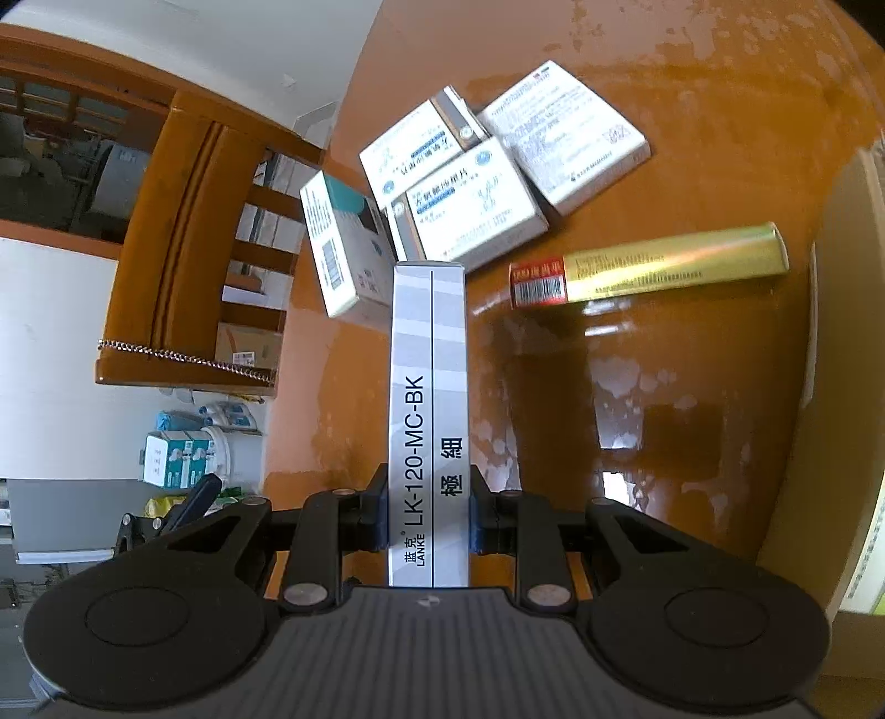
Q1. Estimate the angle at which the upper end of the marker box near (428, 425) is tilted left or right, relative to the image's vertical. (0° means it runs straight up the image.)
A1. 0 degrees.

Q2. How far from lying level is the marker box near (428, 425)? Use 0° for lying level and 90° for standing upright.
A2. 5 degrees.

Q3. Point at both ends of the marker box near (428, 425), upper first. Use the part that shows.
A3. (428, 262) and (429, 587)

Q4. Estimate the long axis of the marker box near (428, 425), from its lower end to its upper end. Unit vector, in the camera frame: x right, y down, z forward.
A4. [-0.01, -0.96, 0.26]

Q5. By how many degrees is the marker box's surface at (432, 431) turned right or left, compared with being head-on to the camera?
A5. 3 degrees right.

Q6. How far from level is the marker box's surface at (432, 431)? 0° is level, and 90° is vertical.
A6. 37 degrees.

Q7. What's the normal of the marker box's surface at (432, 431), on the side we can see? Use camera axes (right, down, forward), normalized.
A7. [0.07, -0.26, -0.96]

